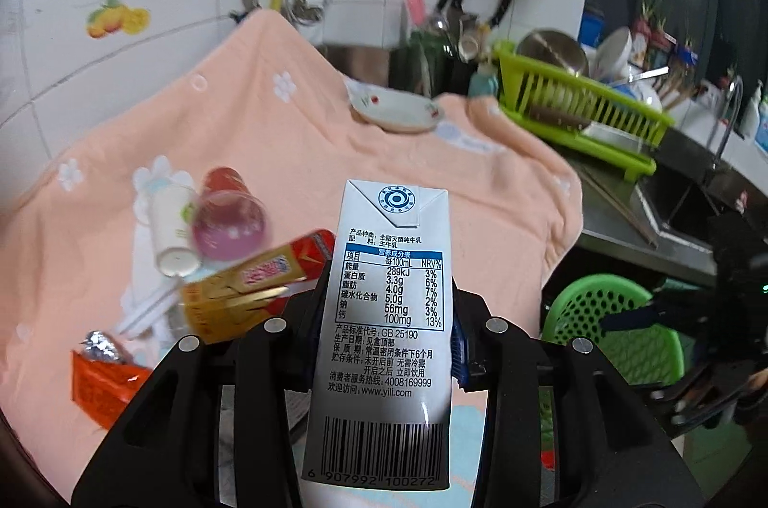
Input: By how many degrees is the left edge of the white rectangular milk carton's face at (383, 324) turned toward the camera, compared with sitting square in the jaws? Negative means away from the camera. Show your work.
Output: Normal (right, down, forward): (0.05, -0.40, -0.91)
Line between the fingertips: (1.00, 0.00, 0.00)
Result: 2
